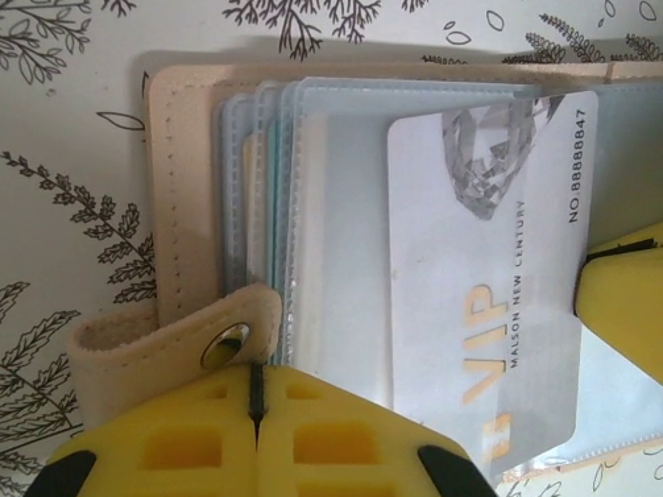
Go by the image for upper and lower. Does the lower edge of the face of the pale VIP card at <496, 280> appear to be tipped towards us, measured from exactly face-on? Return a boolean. False
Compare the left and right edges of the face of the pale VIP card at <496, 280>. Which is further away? The right edge.
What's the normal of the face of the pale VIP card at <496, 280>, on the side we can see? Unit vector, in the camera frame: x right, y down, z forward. (0.53, 0.26, -0.81)
